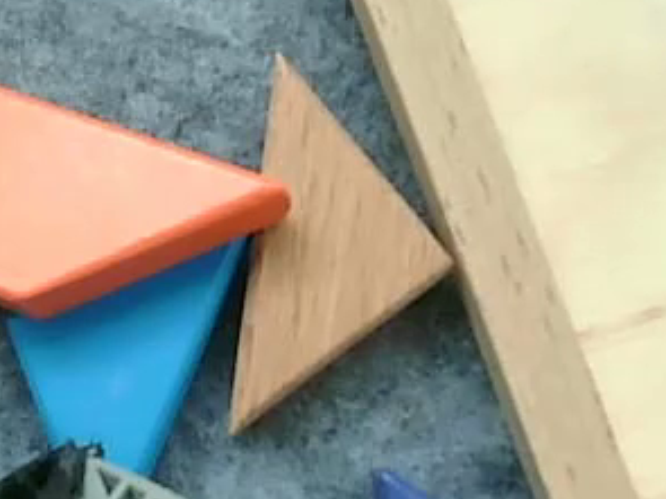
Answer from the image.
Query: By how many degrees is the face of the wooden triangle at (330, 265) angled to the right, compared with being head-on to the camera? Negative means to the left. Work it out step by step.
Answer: Normal (right, down, forward): (0.00, -0.16, -0.99)
Result: 0
